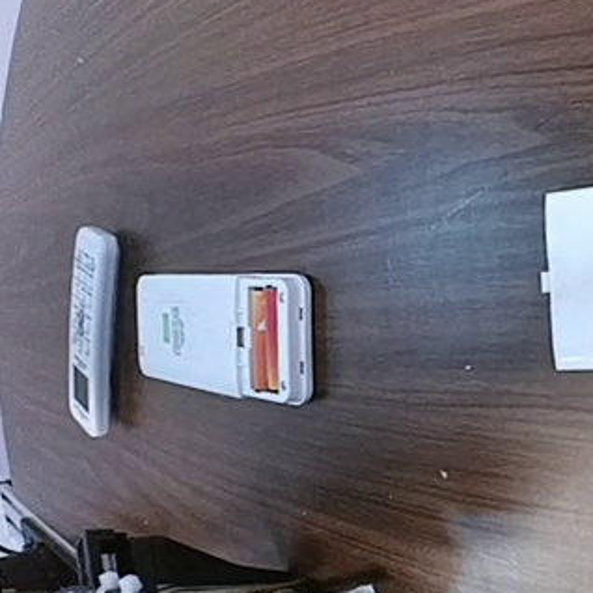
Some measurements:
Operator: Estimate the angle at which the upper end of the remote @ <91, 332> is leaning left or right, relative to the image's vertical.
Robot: 2° right.
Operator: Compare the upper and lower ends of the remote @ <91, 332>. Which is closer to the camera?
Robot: Upper.
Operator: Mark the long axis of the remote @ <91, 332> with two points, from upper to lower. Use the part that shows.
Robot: <99, 227> and <92, 437>
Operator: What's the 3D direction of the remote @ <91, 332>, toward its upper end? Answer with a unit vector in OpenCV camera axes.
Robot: [0.14, -0.97, -0.20]
